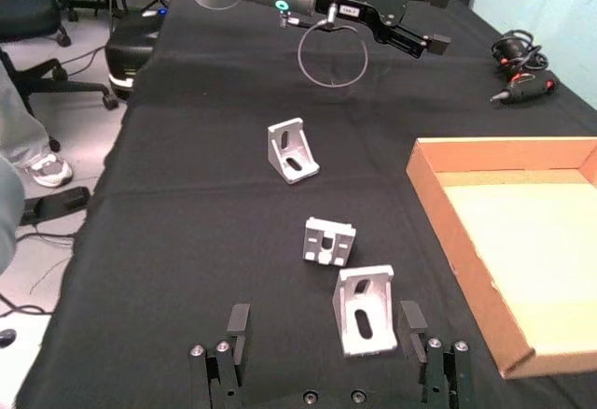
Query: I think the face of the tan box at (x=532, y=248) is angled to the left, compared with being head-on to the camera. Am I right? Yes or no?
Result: No.
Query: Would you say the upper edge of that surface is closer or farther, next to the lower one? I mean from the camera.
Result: Farther.
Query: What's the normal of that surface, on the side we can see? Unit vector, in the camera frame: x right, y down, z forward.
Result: x=0.08, y=-0.67, z=-0.74
